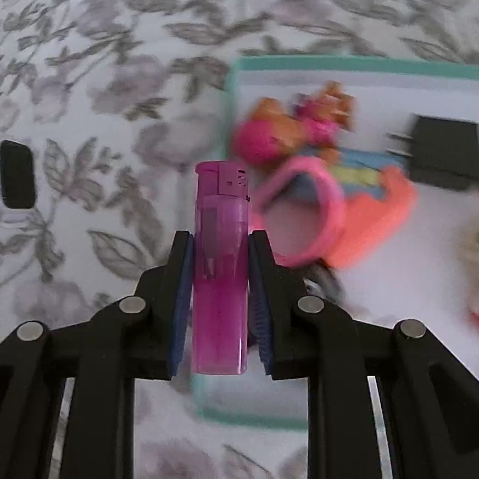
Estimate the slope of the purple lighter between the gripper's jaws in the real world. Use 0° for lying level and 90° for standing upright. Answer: 7°
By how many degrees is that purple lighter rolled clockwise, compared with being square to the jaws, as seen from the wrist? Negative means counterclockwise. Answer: 2
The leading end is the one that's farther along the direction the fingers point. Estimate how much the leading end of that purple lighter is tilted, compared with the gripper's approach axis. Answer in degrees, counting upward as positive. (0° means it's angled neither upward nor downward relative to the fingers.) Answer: 58
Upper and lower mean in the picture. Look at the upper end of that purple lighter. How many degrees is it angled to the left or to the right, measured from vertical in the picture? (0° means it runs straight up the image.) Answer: 2° to the right
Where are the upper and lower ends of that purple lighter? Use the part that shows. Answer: (225, 161) and (217, 374)
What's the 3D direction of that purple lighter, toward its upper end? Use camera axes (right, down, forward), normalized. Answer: (0.02, -1.00, 0.04)
